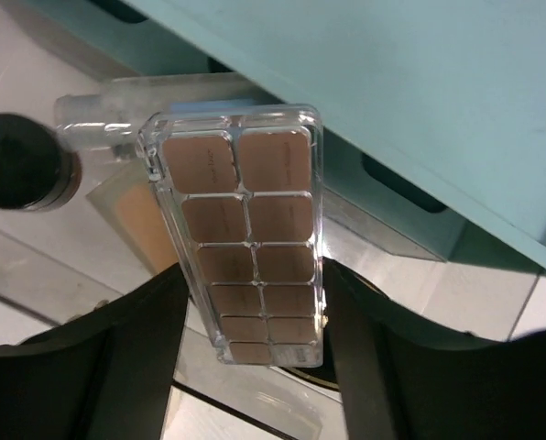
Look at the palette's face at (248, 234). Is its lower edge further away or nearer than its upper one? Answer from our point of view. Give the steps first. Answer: Normal (right, down, forward): x=-0.06, y=0.62, z=-0.79
Result: further away
